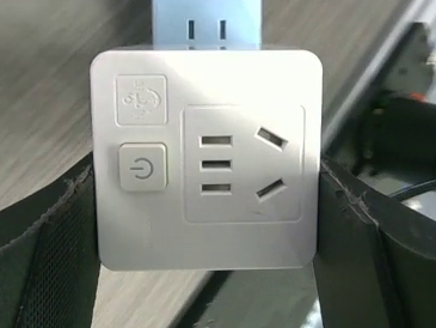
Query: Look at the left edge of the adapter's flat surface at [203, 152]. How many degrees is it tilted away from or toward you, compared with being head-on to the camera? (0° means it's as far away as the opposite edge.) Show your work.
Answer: Normal (right, down, forward): x=0.02, y=0.21, z=-0.98
Result: 0°
